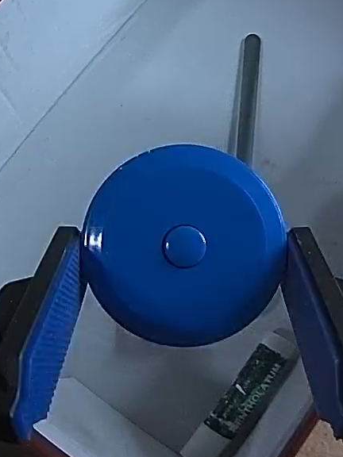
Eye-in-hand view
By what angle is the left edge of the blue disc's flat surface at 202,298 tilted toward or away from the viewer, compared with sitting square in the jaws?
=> Away by 2°
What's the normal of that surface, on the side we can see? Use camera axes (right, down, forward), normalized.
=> [-0.05, -0.03, -1.00]
